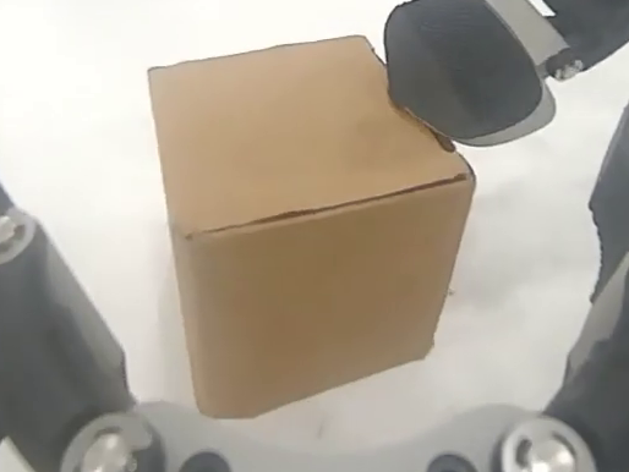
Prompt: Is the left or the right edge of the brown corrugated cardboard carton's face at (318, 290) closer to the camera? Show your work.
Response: Normal (right, down, forward): [0.29, 0.70, -0.65]
Result: Left

